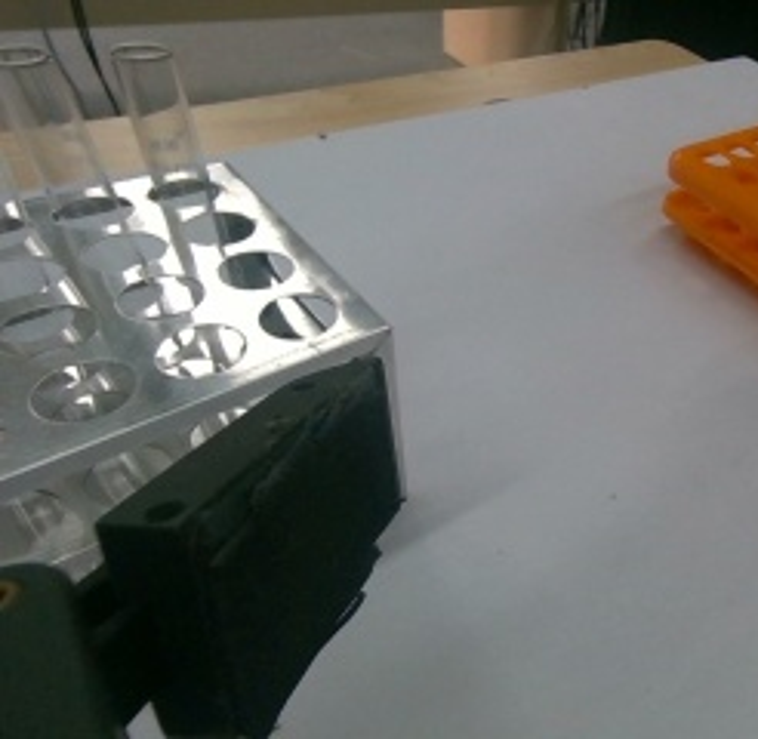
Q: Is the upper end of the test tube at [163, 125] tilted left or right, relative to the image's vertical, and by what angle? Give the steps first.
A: Ends: upper [138, 44]; lower [185, 199]
Result: Left by 17 degrees.
